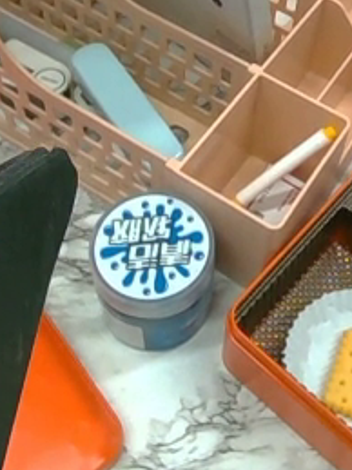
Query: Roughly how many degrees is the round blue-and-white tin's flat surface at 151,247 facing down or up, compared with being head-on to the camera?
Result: 25° up.
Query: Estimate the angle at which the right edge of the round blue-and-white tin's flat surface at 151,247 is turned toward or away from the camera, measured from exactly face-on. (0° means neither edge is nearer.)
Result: 7° toward the camera.
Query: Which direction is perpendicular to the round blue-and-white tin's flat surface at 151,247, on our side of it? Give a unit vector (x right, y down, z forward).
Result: x=-0.09, y=-0.43, z=-0.90
